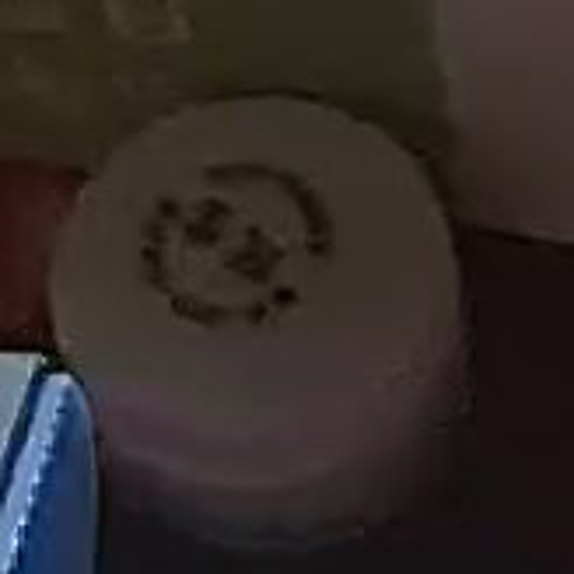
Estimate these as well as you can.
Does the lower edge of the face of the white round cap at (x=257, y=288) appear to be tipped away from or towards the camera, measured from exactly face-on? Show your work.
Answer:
Normal (right, down, forward): [-0.16, -0.46, -0.87]
Result: towards the camera
